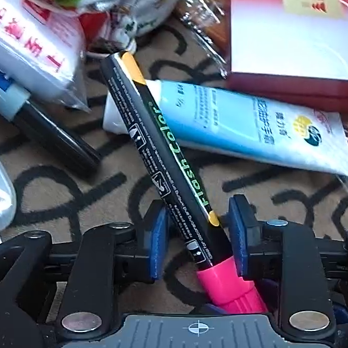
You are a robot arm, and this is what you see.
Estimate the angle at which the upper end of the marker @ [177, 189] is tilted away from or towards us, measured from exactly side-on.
3 degrees away from us
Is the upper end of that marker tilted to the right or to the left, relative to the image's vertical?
to the left
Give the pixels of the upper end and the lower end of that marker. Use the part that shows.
[111, 55] and [248, 321]
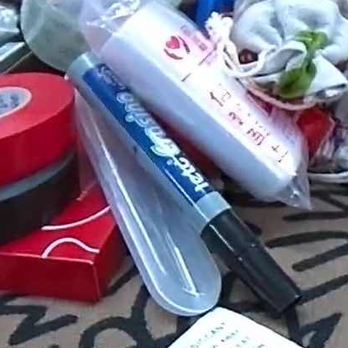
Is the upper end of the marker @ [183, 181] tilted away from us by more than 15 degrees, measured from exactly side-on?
yep
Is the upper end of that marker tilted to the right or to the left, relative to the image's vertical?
to the left
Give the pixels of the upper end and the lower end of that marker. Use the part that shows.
[81, 55] and [289, 308]
